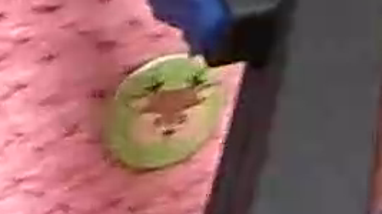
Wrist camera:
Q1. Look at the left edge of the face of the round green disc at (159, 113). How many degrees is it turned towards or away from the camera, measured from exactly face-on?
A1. Towards the camera by 32°.

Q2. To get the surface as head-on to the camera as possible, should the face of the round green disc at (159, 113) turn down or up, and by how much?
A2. Turn it up by 23°.

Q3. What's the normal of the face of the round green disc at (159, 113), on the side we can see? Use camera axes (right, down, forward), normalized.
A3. [0.52, 0.33, -0.79]

